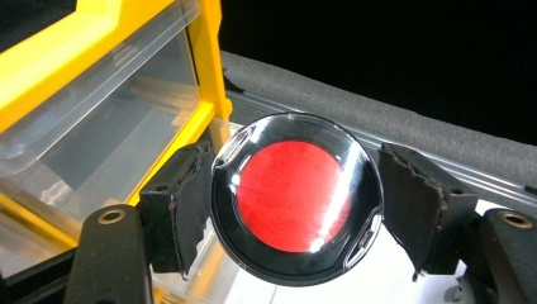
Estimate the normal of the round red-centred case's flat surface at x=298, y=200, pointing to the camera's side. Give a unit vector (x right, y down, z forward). [0.00, -0.30, -0.95]
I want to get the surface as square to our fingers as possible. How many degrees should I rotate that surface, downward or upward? turn it 35 degrees downward
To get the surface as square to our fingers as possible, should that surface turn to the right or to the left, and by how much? 0 degrees
